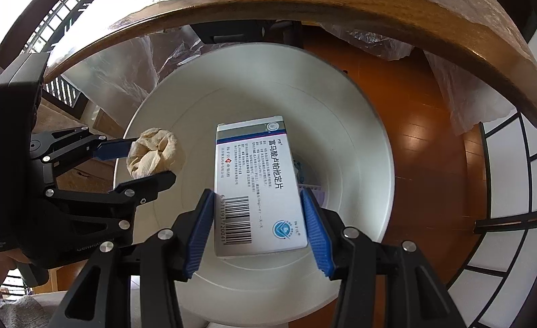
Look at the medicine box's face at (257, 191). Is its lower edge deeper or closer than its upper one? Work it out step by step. Normal (right, down, forward): [-0.11, -0.52, -0.84]
Result: closer
